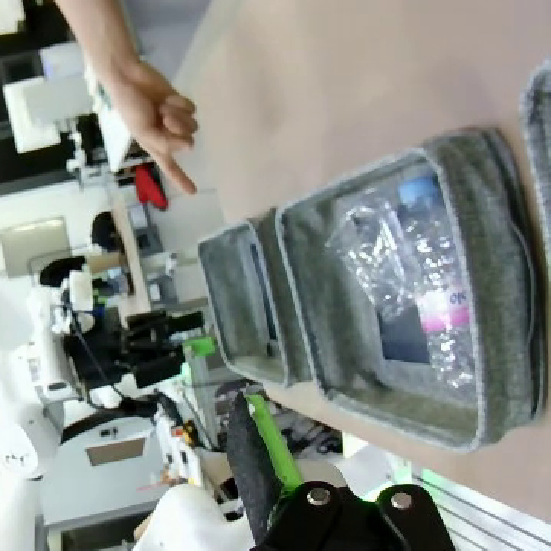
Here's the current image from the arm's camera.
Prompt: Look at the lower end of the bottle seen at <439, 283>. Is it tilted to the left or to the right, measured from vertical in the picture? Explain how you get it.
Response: Ends: lower <457, 389>; upper <413, 178>
Result: to the right

